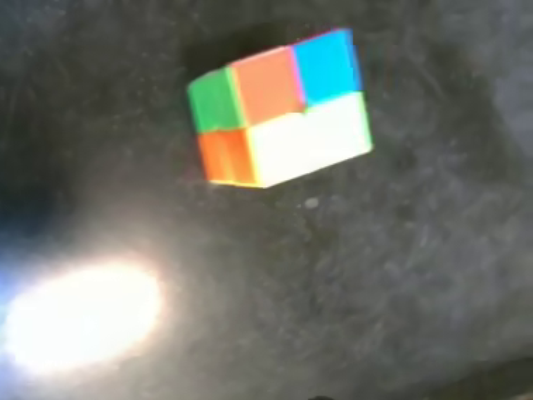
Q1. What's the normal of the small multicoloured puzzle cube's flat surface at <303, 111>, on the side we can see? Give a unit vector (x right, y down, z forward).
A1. (0.48, 0.06, -0.88)

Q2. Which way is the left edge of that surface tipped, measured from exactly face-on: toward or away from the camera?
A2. toward

